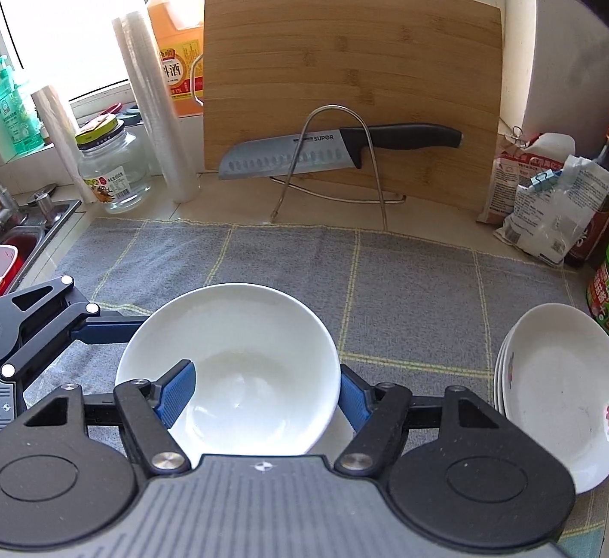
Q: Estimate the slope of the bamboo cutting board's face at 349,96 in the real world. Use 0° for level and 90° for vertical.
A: 68 deg
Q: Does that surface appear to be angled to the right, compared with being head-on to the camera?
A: no
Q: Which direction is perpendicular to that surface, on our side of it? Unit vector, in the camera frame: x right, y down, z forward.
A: (-0.29, 0.45, -0.85)
